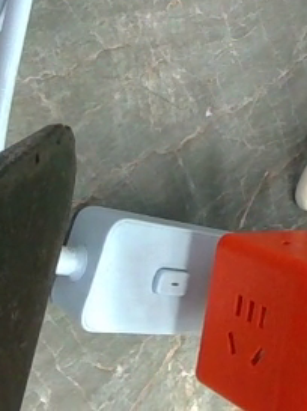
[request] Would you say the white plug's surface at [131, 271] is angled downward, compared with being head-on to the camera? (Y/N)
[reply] Y
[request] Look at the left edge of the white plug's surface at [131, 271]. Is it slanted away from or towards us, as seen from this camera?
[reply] towards us
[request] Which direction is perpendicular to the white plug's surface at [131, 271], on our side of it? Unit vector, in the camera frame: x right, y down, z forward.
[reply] x=0.60, y=0.23, z=-0.77
